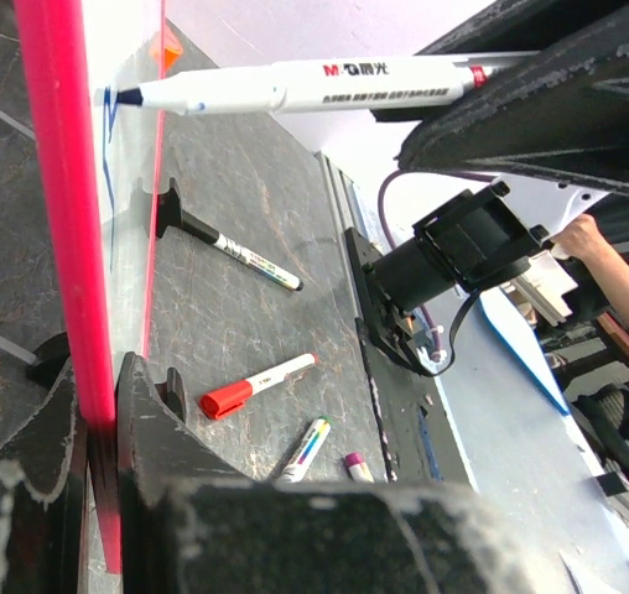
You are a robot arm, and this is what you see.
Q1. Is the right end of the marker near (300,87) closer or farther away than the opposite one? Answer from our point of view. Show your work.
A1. Ends: right (531,74); left (115,98)
Axis, left to right (right, down, forward): (0.86, -0.12, 0.49)
Result: Farther away.

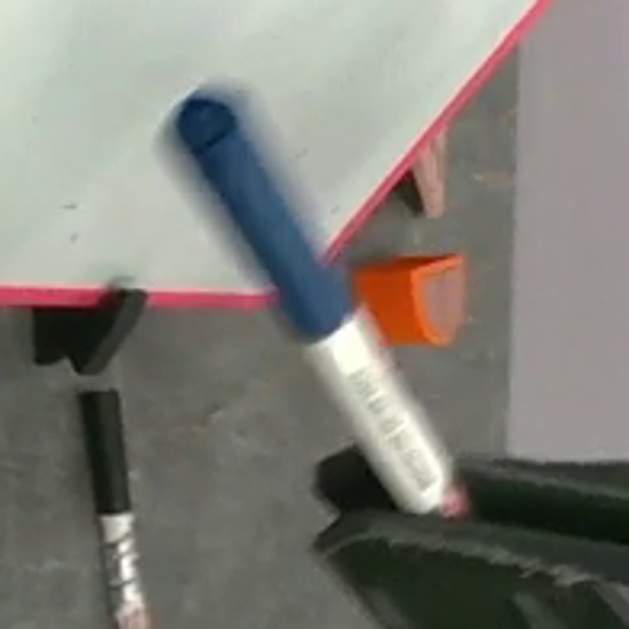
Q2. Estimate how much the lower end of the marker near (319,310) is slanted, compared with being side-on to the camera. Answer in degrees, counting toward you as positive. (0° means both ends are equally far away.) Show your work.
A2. Ends: lower (446,521); upper (190,97)
Axis, upper to lower (right, down, forward): (0.41, 0.67, 0.61)
Result: -39

